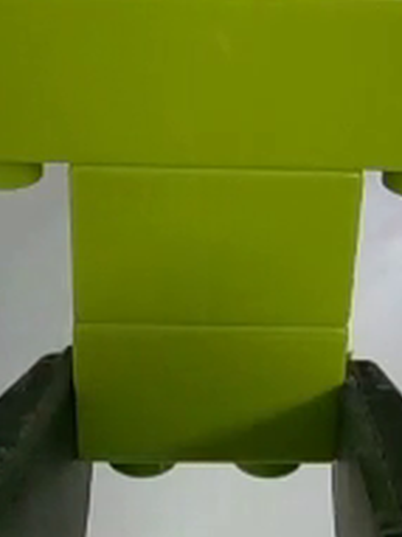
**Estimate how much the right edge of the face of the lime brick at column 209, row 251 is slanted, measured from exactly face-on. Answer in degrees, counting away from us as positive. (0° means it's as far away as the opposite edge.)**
2

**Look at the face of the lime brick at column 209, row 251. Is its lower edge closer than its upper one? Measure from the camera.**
no

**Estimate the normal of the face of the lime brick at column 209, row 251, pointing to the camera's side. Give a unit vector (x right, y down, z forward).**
x=0.02, y=0.49, z=-0.87

